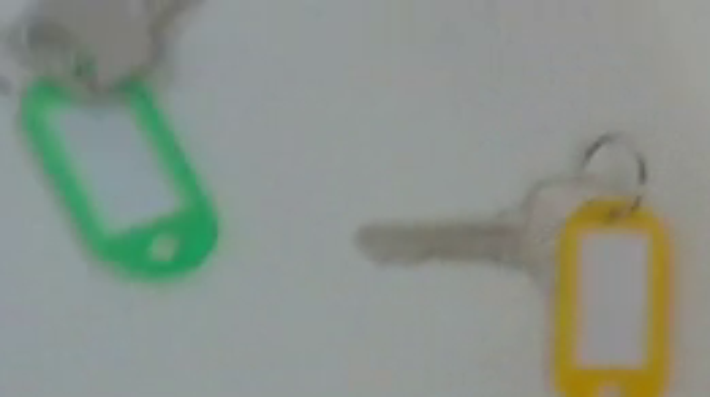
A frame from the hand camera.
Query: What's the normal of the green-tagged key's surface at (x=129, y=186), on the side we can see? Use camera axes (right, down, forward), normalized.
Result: x=-0.39, y=-0.48, z=-0.79
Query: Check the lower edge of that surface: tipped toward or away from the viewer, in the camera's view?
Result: Toward
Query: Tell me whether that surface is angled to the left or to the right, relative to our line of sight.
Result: Left
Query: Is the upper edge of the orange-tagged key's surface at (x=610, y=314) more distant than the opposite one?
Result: Yes
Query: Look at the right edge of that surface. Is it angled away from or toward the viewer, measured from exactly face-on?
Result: Toward
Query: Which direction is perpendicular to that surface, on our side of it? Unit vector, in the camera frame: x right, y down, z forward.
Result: x=-0.39, y=-0.47, z=-0.79
